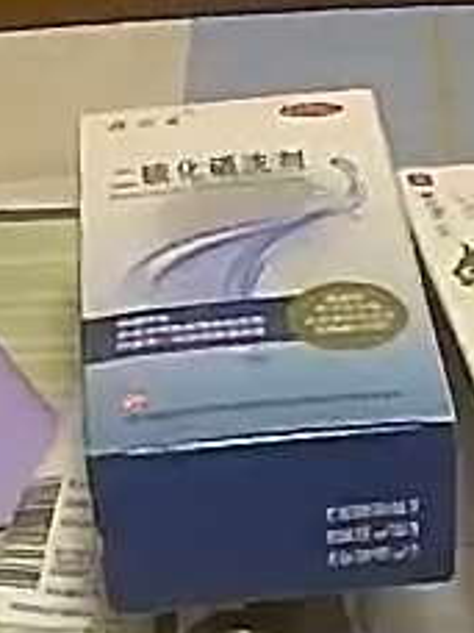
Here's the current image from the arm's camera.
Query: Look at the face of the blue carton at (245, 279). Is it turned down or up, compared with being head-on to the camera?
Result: up
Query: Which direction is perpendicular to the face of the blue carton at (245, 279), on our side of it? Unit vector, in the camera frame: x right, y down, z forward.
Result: [-0.05, -0.81, -0.58]
